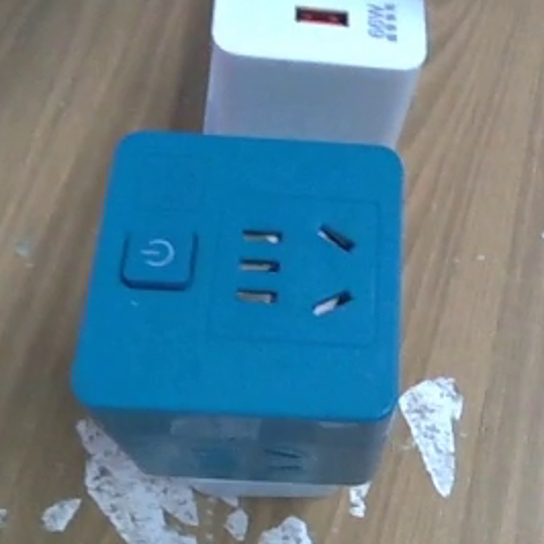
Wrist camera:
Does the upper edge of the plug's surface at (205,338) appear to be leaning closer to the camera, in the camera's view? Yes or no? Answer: no
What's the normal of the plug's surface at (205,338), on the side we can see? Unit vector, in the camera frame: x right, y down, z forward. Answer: (-0.04, -0.44, -0.90)
